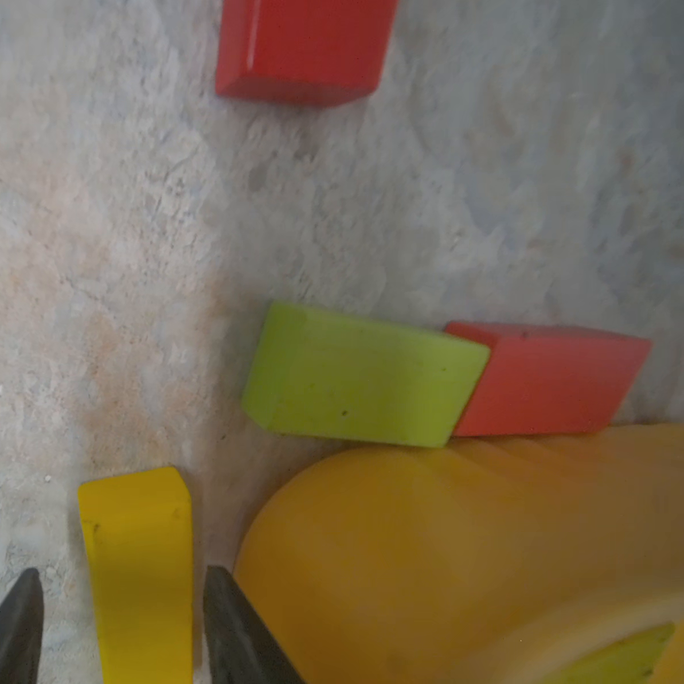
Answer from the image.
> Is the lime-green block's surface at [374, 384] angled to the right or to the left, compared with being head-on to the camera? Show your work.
Normal (right, down, forward): (0.62, 0.29, -0.73)
Result: right
